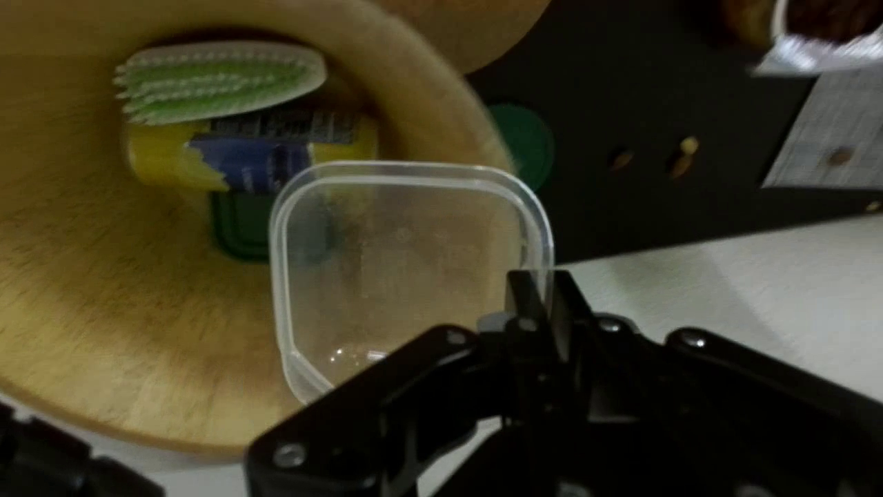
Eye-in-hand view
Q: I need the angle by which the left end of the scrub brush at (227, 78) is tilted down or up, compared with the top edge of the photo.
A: Down by 6 degrees
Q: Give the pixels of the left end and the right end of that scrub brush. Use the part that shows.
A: (116, 90) and (325, 68)
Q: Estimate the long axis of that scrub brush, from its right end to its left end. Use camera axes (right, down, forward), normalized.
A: (-0.99, 0.13, -0.07)
